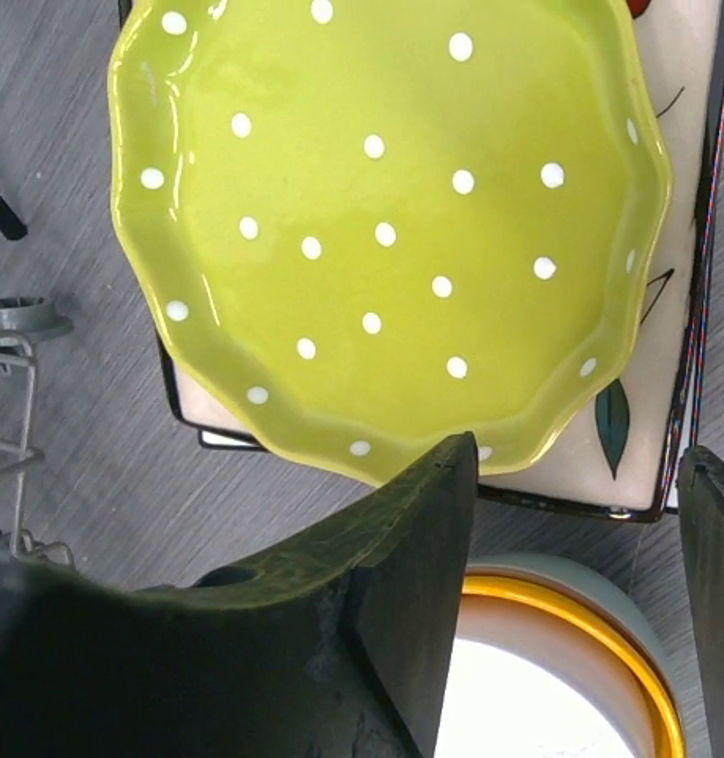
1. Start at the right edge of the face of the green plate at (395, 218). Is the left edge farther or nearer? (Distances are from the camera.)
Farther.
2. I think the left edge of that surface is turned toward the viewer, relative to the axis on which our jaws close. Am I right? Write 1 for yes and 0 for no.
0
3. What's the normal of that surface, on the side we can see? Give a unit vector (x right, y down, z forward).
(-0.53, 0.26, -0.80)
